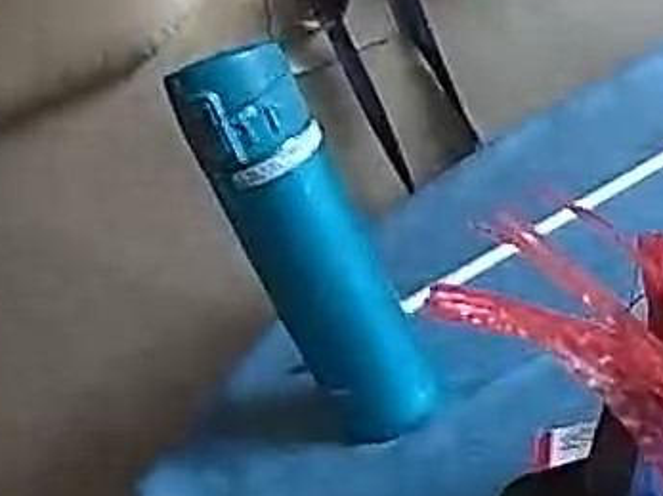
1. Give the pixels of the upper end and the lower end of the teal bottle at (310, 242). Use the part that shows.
(220, 48) and (409, 432)
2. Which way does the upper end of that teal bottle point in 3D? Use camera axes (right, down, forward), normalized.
(-0.40, -0.81, -0.43)
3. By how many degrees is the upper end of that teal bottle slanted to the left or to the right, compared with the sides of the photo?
To the left by 26°
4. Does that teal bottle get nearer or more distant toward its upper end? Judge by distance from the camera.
Nearer
